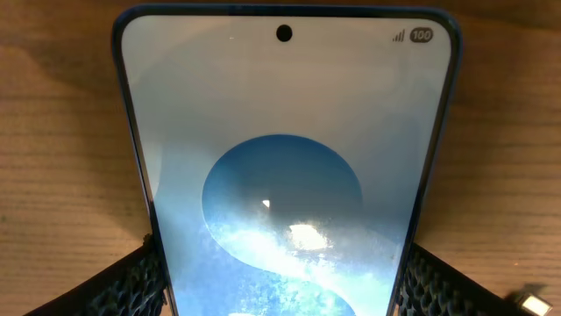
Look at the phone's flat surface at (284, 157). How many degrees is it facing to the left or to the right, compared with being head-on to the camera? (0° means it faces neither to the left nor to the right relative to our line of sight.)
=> 1° left
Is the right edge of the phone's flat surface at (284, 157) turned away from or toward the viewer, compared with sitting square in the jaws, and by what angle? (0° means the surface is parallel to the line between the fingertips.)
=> 1° toward
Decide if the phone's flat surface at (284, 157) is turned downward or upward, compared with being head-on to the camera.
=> down
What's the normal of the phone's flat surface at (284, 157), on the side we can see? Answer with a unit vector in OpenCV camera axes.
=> [-0.03, 0.44, -0.90]
